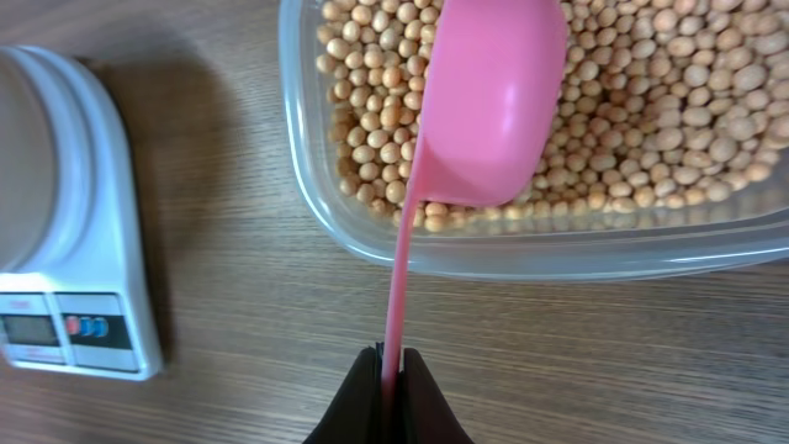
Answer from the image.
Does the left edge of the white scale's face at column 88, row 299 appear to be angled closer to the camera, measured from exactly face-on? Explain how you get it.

Normal (right, down, forward): [-0.32, 0.20, -0.93]
Result: no

